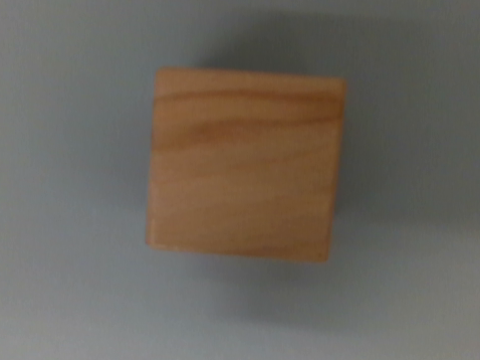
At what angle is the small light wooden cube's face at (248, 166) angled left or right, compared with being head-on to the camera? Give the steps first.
Normal (right, down, forward): x=-0.03, y=0.08, z=-1.00
Result: 1° left
